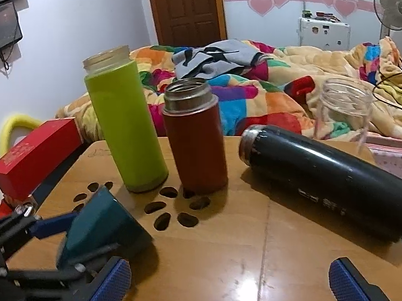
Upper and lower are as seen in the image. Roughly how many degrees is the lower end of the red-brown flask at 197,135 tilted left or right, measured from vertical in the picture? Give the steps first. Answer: Ends: lower 208,193; upper 186,78
Result: right by 11°
